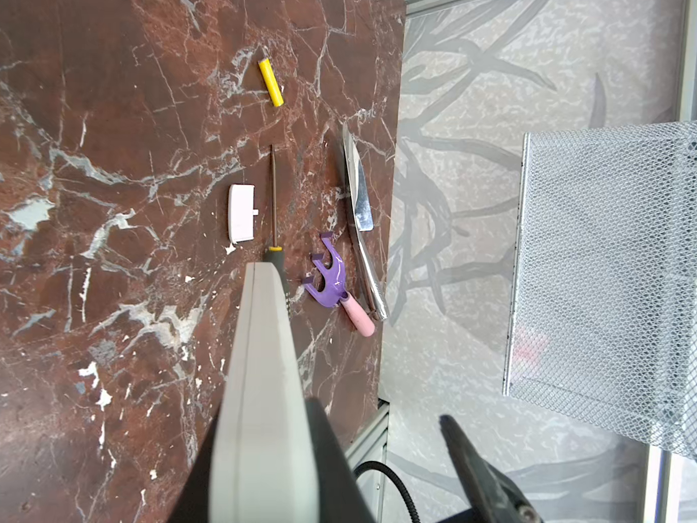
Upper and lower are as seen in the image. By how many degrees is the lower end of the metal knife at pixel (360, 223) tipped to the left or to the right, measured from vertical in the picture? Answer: 8° to the right.
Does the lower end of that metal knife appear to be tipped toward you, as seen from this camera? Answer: No.
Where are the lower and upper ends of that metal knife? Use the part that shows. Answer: (374, 321) and (347, 126)
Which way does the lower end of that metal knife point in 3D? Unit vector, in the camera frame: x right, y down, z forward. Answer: [0.13, 0.82, 0.56]
